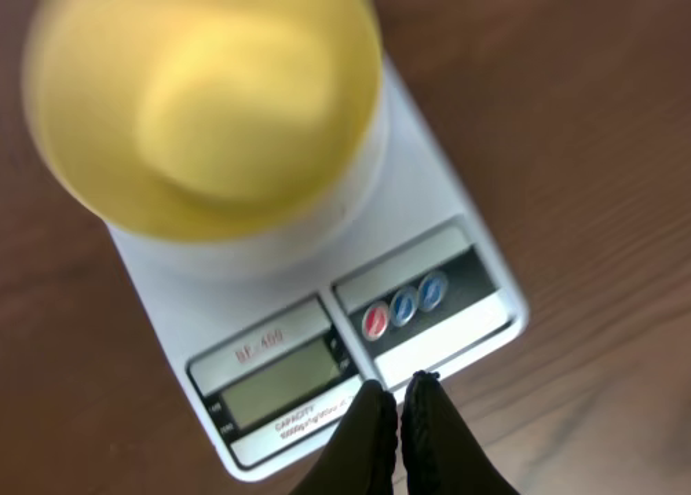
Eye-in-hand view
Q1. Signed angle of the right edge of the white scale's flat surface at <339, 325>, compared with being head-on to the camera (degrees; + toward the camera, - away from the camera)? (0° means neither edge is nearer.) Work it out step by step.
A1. Normal (right, down, forward): x=-0.08, y=-0.06, z=-1.00
Result: 5

